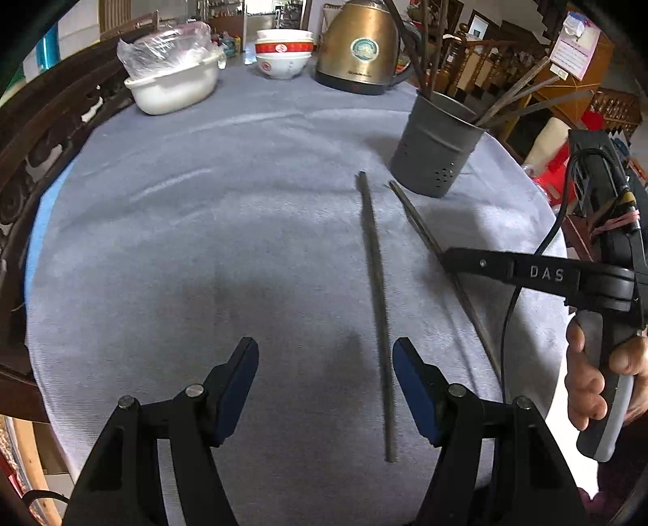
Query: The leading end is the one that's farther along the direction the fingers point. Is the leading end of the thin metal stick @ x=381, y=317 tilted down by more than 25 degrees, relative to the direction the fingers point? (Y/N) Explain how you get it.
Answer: Ends: upper x=360, y=171; lower x=389, y=462
Axis, lower to upper (right, down, forward): x=-0.02, y=-0.86, z=0.51
Fingers: x=-0.01, y=-0.21, z=0.98
Result: N
